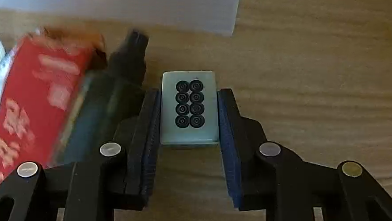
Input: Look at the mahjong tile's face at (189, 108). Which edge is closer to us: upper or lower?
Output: Lower.
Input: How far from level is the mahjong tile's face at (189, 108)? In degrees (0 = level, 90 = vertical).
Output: 4°.
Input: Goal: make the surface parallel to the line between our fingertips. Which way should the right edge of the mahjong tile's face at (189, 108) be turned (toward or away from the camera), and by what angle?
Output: Turn it 4° away from the camera.
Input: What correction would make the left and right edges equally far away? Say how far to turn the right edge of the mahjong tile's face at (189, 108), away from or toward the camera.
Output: Turn it 3° away from the camera.
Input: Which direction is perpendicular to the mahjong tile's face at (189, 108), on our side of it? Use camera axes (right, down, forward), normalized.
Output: (-0.04, -0.37, -0.93)
